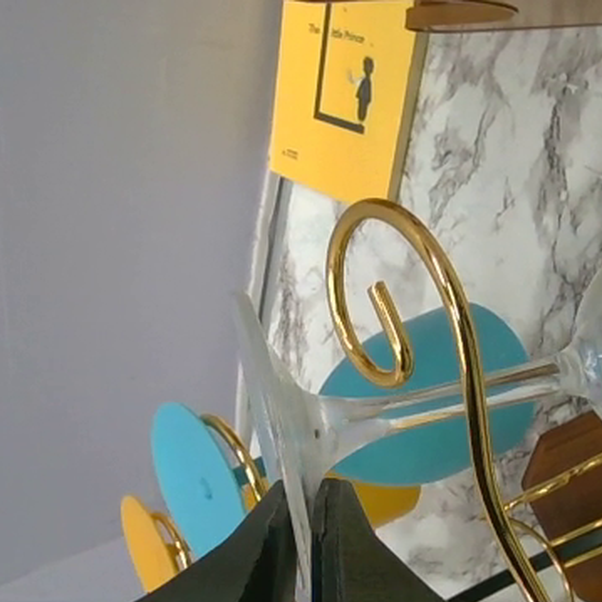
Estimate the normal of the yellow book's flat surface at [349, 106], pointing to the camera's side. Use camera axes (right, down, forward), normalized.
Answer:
[-0.77, 0.17, -0.61]
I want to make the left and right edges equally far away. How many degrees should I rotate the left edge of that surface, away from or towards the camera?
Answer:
turn it 47 deg towards the camera
